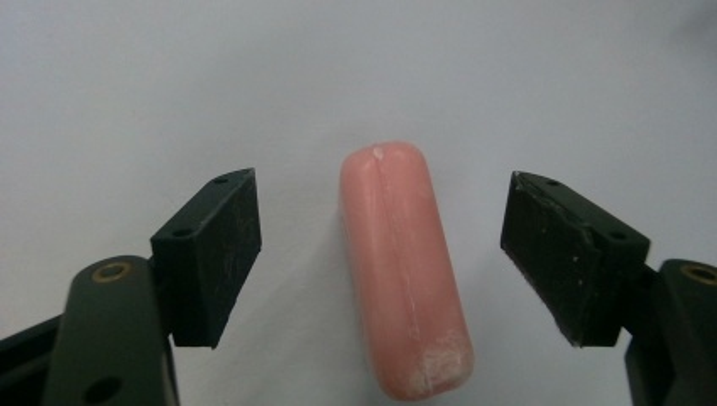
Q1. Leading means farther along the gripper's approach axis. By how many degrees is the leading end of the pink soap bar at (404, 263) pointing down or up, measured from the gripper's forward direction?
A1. 56° up

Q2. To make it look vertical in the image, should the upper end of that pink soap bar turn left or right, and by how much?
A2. turn it 11° right

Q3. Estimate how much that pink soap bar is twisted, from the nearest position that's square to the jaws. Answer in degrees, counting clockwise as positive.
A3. -11

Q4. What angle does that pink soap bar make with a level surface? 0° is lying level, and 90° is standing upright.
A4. 1°

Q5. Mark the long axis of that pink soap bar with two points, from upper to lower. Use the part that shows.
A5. (381, 143) and (429, 397)

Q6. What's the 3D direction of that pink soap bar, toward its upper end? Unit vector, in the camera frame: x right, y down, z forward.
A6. (-0.15, -0.95, 0.27)

